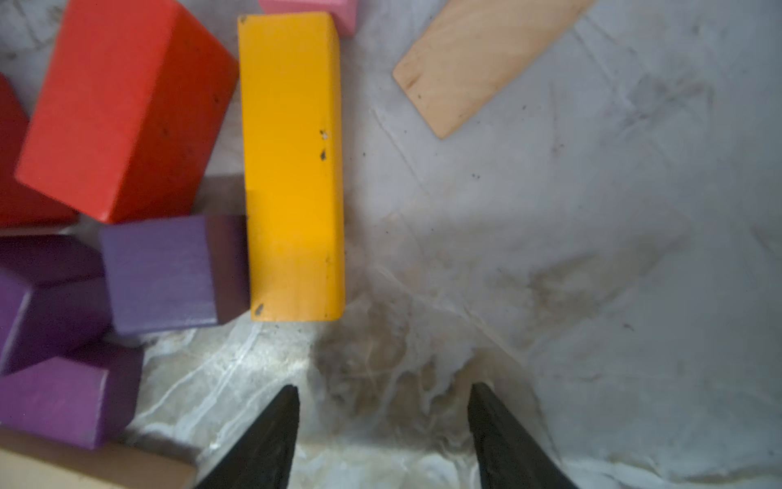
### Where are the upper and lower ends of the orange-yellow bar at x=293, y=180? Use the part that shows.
x=290, y=4 and x=296, y=323

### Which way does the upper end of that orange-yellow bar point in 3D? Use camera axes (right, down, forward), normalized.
x=0.00, y=-1.00, z=-0.08

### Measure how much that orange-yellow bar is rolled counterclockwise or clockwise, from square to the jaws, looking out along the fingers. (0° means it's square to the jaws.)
0 deg

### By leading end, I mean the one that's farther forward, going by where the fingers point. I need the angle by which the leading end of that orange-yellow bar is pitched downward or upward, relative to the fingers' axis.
68 deg upward

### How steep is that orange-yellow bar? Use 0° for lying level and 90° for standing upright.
0 deg

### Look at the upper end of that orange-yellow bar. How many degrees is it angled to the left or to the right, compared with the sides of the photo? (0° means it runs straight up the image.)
1 deg to the left

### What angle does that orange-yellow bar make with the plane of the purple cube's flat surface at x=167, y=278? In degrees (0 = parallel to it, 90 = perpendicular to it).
0 deg

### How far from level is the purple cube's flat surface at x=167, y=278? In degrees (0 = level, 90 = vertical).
0 deg

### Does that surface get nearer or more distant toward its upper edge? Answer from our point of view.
Nearer

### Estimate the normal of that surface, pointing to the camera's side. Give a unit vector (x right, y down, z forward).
x=-0.01, y=0.09, z=-1.00

